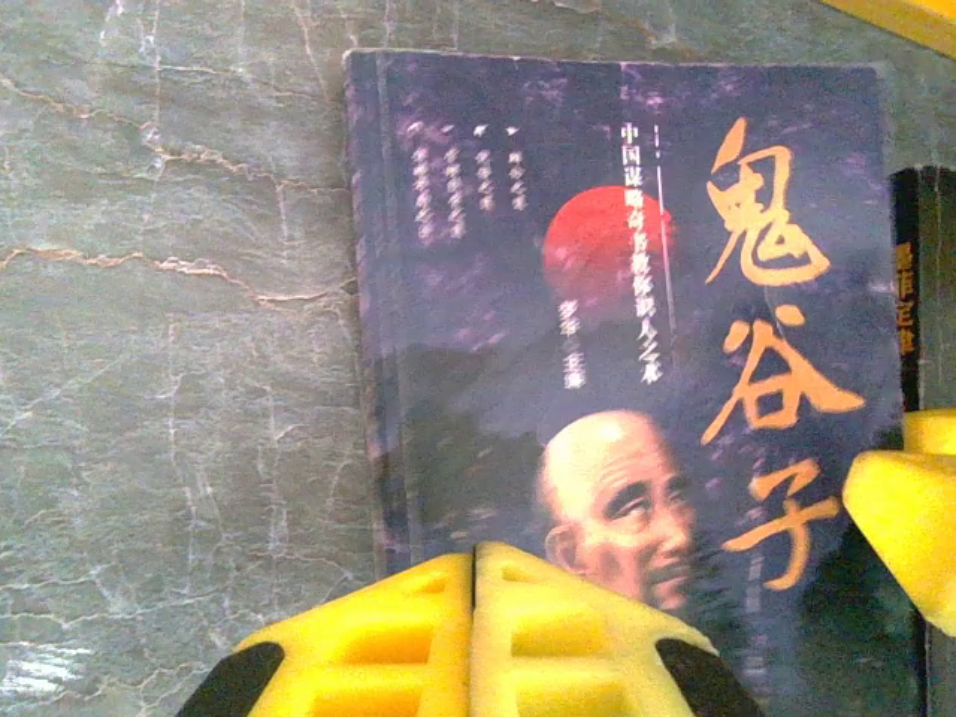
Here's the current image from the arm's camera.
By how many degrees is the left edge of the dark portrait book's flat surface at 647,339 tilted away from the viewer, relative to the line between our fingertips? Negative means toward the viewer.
-14
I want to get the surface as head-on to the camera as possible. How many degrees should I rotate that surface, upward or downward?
turn it down by 5 deg
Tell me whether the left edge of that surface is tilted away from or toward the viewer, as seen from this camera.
toward
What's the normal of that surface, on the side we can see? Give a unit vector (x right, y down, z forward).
(0.23, -0.04, -0.97)
